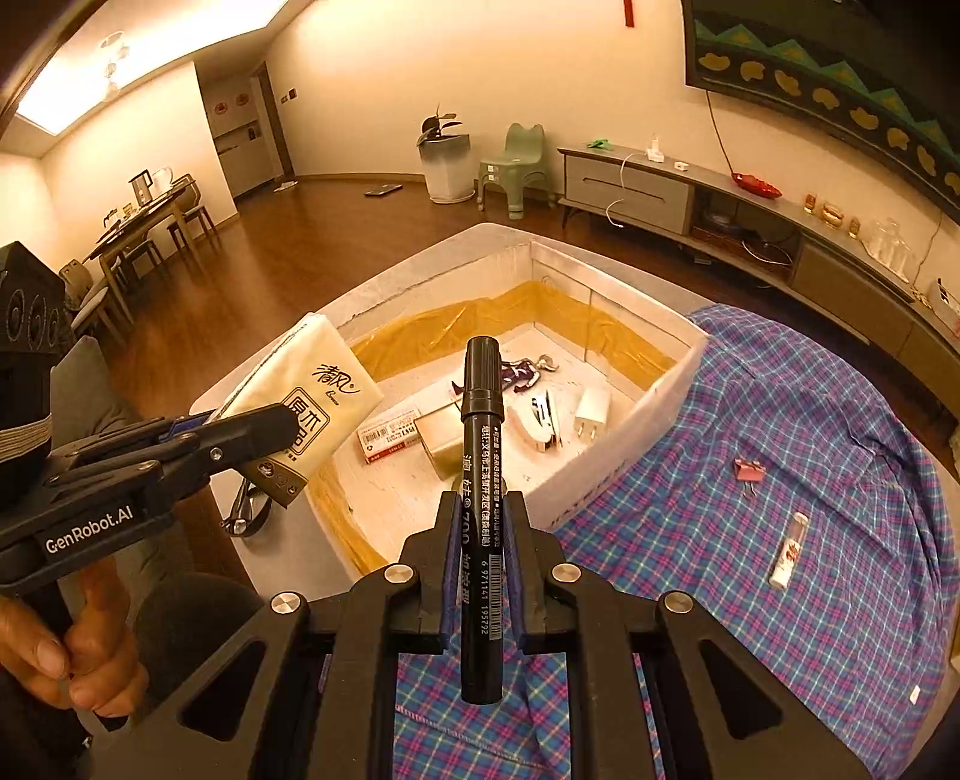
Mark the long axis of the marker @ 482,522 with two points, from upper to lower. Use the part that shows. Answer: 483,335 and 480,705
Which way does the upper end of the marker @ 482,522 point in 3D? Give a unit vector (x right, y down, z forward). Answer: x=0.01, y=-0.89, z=0.46
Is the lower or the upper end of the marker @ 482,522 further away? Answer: Upper
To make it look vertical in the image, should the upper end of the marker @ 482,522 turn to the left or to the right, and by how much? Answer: 0°
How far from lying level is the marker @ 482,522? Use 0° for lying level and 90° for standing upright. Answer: 16°
